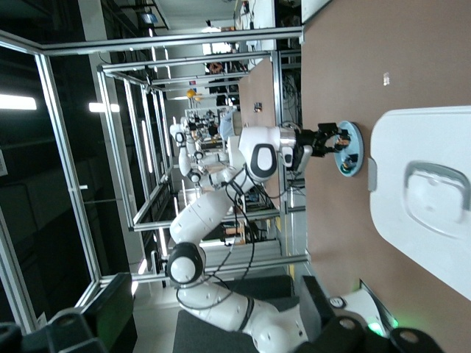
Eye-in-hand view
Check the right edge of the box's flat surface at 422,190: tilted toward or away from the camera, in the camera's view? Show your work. Normal (right, down, forward): x=-0.99, y=0.12, z=-0.07
Result: toward the camera
